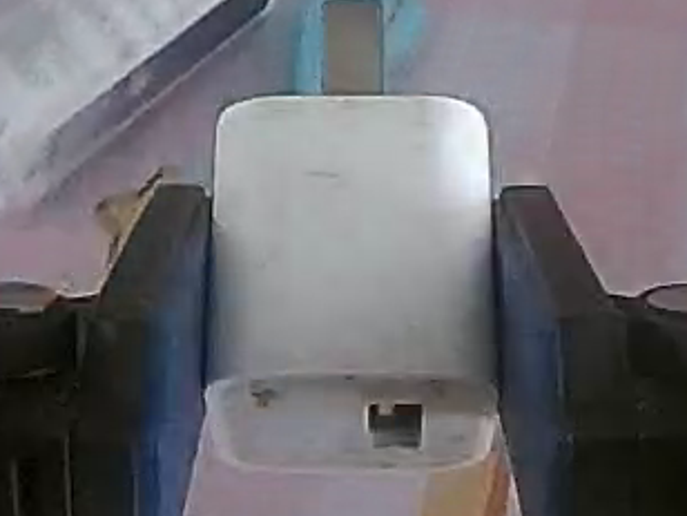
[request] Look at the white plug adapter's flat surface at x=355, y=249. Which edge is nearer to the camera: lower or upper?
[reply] lower
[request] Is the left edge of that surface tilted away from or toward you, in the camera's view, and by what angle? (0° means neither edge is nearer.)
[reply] 0 deg
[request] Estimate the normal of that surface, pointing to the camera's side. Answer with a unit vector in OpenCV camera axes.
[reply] (0.00, -0.50, -0.87)
